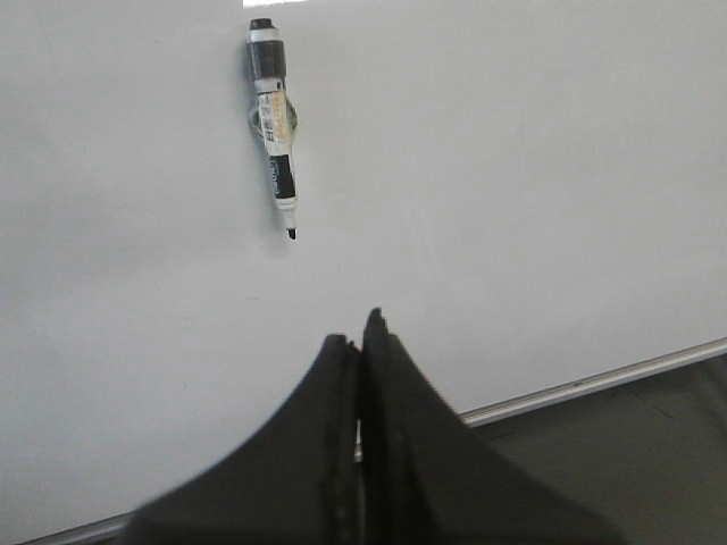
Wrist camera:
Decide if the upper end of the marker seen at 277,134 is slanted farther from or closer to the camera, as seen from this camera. Closer.
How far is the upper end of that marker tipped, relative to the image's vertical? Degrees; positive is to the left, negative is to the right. 7
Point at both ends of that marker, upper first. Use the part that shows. 263,18 and 290,239
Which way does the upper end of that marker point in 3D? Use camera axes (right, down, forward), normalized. [-0.07, -0.92, -0.39]
